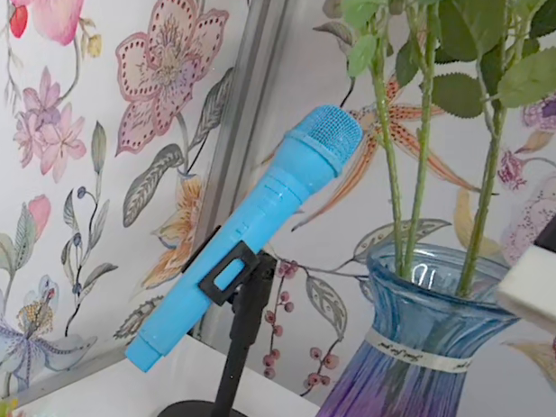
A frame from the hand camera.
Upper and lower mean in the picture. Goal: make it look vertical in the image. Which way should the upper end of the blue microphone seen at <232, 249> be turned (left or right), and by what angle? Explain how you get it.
Ends: upper <346, 112>; lower <135, 365>
Result: Turn it 40° left.
